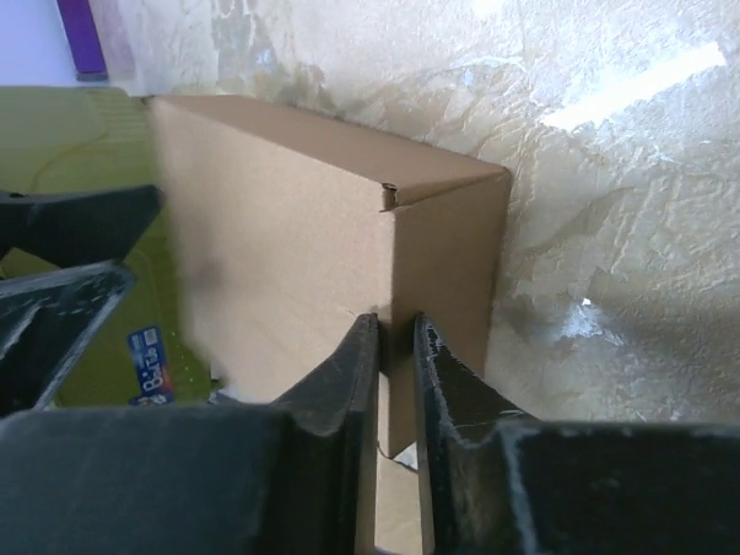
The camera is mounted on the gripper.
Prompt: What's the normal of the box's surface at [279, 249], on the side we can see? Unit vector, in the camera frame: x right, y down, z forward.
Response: x=-0.78, y=0.26, z=-0.57

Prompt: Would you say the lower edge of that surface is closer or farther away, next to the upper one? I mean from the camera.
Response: farther away

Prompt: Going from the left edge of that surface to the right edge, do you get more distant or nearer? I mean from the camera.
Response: nearer

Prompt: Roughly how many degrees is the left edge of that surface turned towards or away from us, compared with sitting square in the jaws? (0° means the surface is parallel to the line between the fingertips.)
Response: 47 degrees away

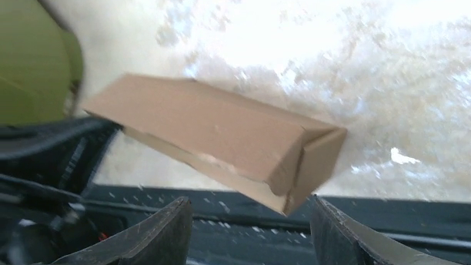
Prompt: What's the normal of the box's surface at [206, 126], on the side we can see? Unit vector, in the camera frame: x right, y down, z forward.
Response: x=-0.16, y=-0.76, z=-0.63

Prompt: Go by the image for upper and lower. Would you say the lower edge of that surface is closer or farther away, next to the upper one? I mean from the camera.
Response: closer

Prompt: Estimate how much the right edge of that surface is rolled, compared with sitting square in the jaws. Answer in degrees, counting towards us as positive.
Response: 7

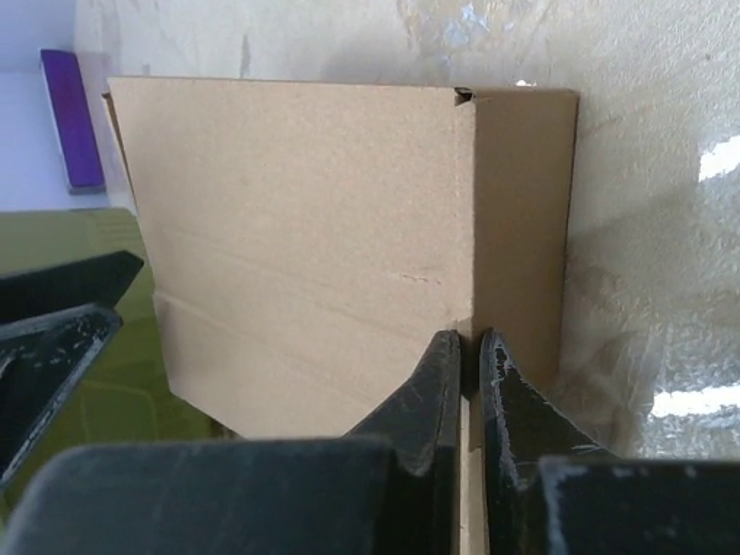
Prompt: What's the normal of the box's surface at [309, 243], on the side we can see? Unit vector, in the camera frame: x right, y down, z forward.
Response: x=-0.72, y=0.30, z=-0.62

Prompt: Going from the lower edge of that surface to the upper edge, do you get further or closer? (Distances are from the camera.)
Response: closer

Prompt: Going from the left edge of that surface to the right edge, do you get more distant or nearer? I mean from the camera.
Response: nearer

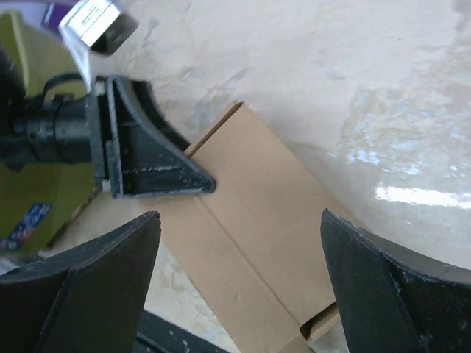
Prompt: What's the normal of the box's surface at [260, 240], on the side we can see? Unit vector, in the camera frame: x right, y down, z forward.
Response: x=-0.33, y=-0.08, z=-0.94

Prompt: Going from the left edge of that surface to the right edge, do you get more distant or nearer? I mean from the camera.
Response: nearer

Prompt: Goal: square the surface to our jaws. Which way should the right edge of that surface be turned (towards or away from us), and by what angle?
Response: turn it 18 degrees away from us

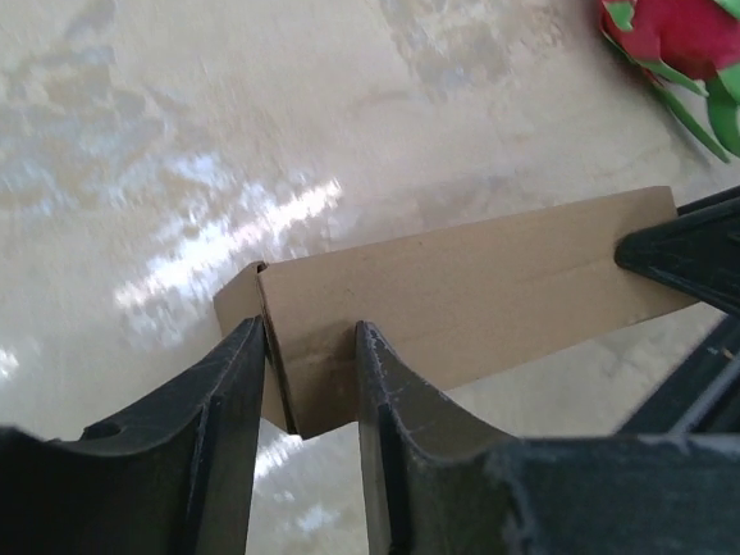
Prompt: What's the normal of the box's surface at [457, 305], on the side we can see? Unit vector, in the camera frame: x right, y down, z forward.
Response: x=0.41, y=-0.12, z=-0.90

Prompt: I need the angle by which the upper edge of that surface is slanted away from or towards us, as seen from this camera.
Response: 5 degrees away

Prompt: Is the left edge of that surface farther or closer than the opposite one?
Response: closer

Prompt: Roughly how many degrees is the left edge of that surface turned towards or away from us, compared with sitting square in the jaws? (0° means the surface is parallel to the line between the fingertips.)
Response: 20 degrees towards

